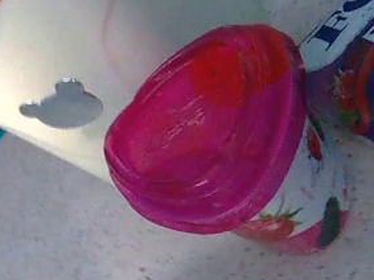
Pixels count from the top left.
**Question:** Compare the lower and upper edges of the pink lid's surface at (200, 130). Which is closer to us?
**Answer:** the lower edge

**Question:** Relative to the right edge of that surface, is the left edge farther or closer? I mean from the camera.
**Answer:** farther

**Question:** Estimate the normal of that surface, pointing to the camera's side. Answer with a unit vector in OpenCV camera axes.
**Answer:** x=-0.57, y=-0.36, z=-0.74

